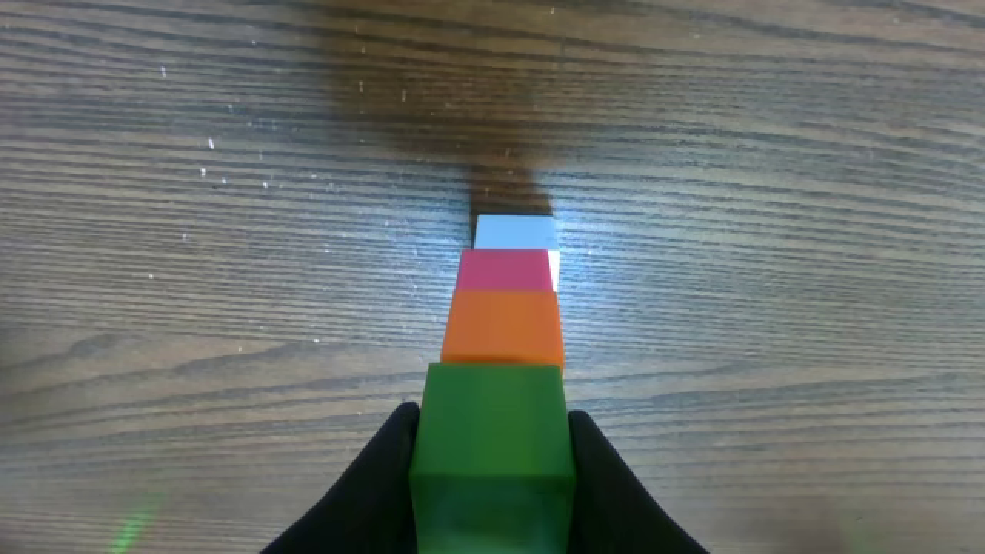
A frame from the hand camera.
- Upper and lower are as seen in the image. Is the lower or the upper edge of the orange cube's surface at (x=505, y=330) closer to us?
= Lower.
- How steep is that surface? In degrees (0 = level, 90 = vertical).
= 88°.
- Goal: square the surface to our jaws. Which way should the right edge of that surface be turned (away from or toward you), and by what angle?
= Turn it away from me by 2°.
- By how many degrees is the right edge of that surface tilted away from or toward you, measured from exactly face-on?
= 0°.
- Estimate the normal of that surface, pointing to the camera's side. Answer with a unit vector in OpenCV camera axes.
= [-0.01, -0.85, -0.52]
